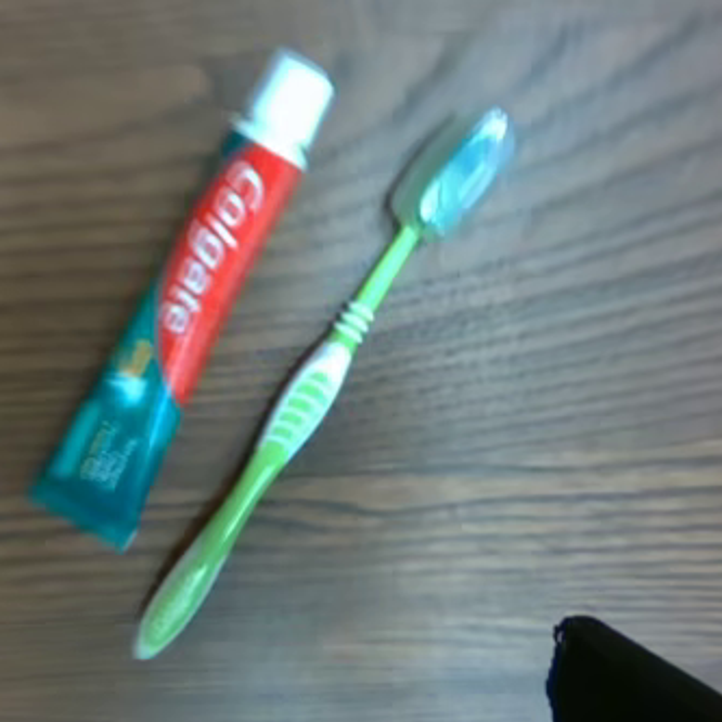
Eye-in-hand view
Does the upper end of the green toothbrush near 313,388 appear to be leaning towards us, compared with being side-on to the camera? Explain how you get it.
Ends: upper 492,105; lower 140,659
Axis, lower to upper (right, down, forward): (0.54, -0.84, -0.09)
Result: Yep.
